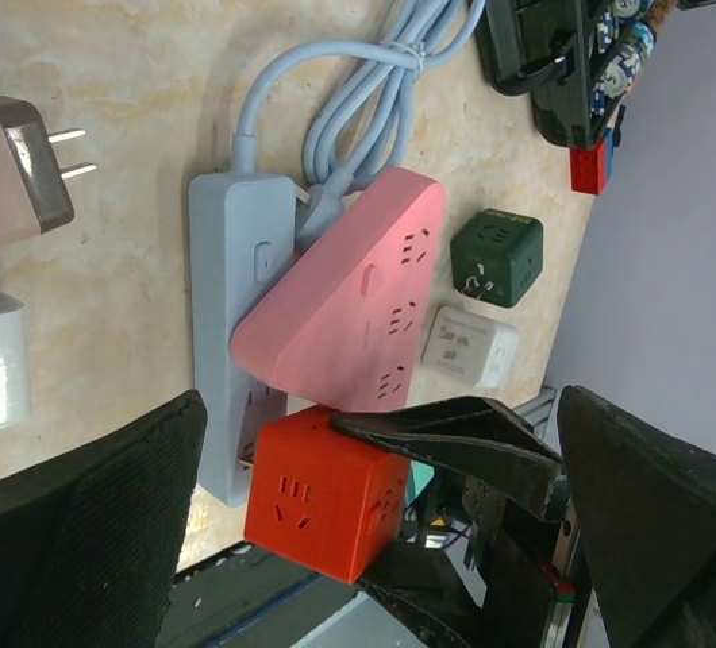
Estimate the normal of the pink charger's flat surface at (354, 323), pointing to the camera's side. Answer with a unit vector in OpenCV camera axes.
x=0.72, y=0.34, z=-0.61

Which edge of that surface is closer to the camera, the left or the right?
Left.

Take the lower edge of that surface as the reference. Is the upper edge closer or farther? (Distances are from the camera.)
Closer.

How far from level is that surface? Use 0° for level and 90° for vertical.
5°.

